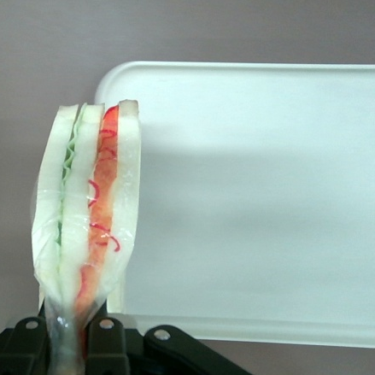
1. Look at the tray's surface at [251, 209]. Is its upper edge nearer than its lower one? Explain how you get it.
Normal (right, down, forward): (0.18, 0.28, -0.94)
Result: Yes
